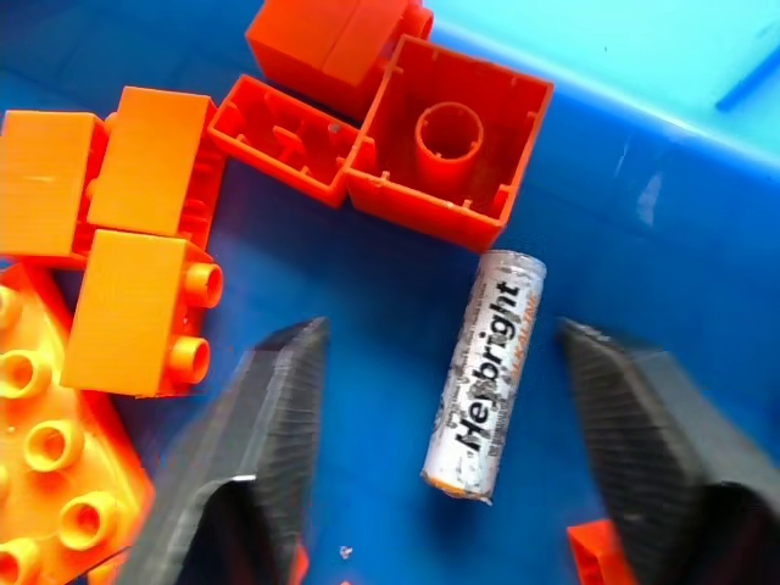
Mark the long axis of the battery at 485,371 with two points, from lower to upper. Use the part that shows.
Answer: 452,496 and 517,252
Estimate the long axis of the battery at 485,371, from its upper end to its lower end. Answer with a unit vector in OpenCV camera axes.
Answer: [-0.29, 0.94, -0.20]
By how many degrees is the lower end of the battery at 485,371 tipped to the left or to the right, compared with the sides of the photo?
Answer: 15 deg to the left.
